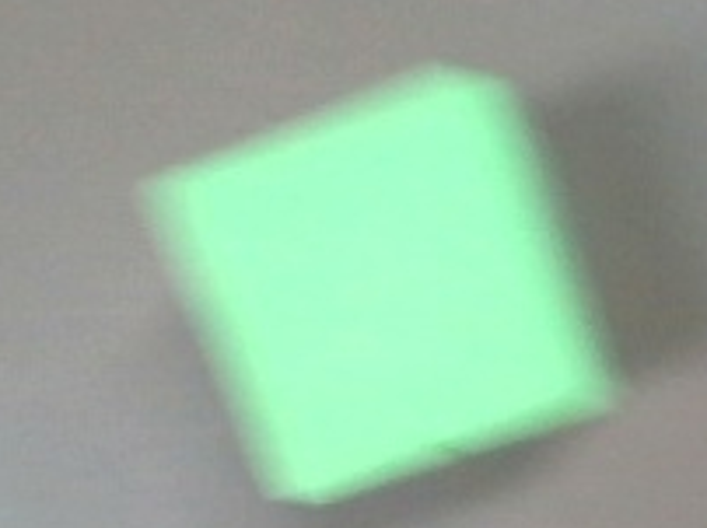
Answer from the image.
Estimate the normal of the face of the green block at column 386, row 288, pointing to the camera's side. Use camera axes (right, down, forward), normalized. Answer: [-0.26, -0.06, -0.96]
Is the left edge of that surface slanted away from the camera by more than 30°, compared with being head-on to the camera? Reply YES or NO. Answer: NO
